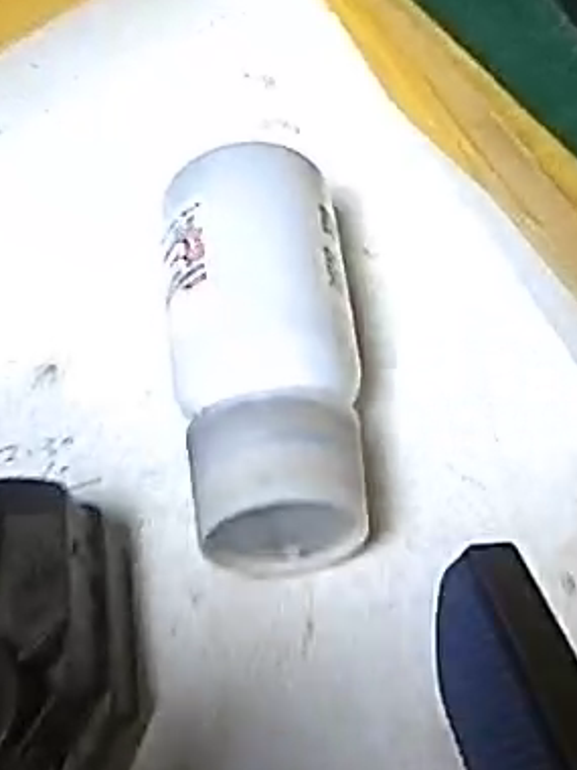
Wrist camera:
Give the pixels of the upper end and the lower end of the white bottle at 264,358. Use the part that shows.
239,143 and 286,573
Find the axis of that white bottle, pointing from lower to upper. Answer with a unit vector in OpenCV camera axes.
(-0.10, -0.85, 0.52)
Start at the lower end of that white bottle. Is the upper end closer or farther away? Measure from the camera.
farther away
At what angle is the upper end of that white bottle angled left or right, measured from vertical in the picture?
6° left
